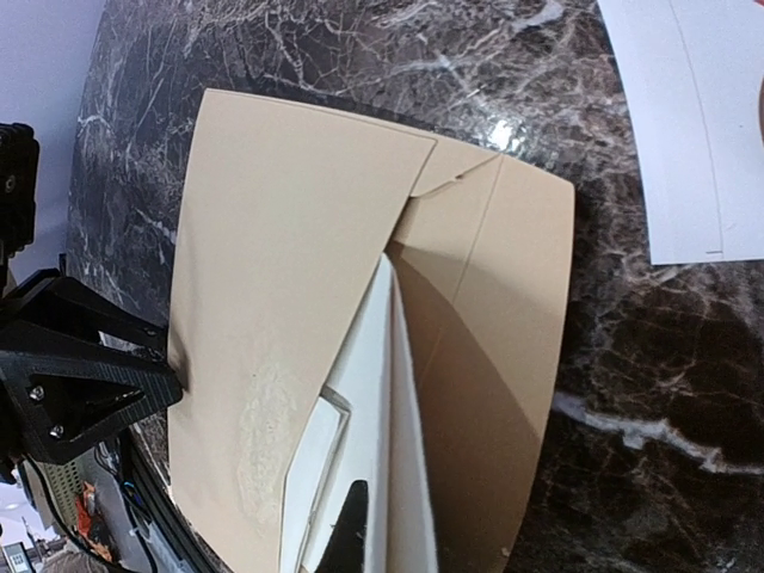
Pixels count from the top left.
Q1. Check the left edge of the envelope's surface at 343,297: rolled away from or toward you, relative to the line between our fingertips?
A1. Away.

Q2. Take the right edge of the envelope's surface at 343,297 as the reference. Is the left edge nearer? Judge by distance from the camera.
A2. No.

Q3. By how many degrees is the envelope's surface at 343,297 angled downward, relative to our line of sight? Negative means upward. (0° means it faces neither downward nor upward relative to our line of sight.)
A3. 8

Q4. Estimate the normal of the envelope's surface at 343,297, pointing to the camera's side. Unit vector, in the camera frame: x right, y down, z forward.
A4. x=-0.59, y=0.08, z=-0.80

